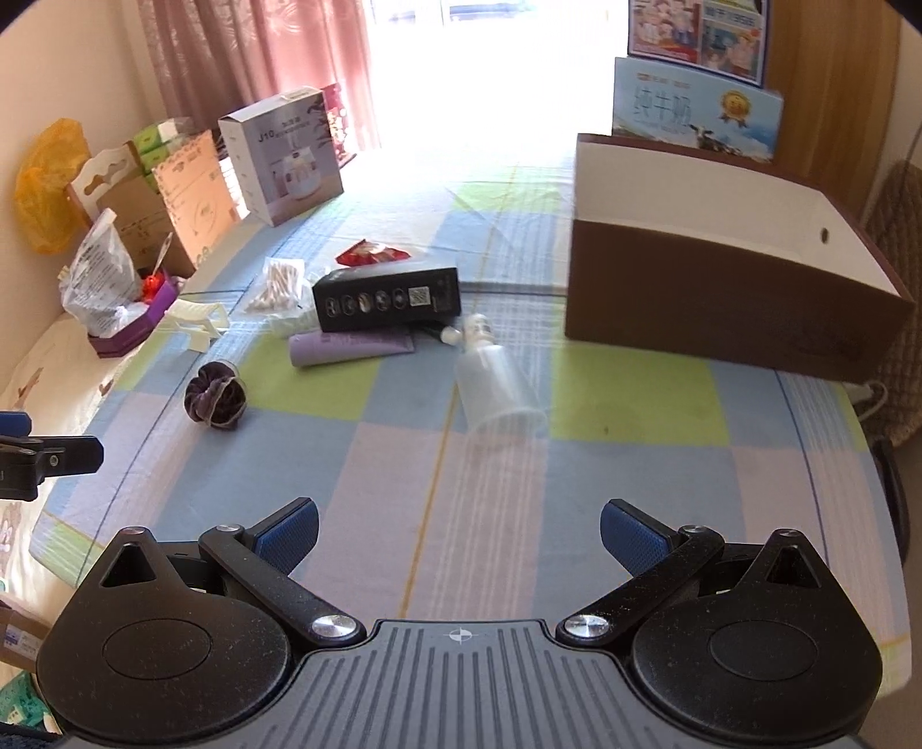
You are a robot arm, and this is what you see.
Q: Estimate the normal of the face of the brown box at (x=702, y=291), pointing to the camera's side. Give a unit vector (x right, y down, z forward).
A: (-0.24, 0.75, -0.61)
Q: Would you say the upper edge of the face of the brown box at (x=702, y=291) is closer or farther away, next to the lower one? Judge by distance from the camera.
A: Closer.
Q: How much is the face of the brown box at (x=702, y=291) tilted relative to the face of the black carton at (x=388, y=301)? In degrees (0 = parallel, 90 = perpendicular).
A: 33°.
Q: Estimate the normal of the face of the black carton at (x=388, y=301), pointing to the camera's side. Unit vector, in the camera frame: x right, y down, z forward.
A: (0.02, 0.37, -0.93)
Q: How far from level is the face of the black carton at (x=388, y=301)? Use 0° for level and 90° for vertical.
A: 64°.
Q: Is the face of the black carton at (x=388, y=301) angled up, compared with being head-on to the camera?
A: No.
